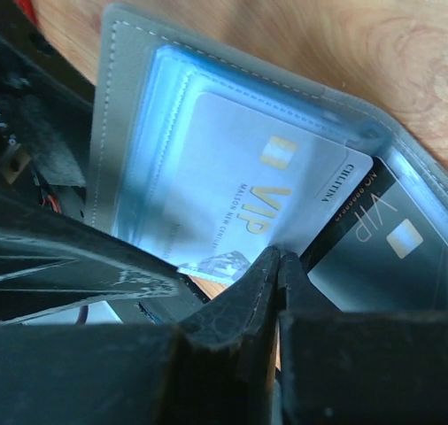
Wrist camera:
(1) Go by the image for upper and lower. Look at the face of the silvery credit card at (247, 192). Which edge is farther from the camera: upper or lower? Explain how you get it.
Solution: Normal (right, down, forward): (-0.17, 0.71, -0.68)
Result: lower
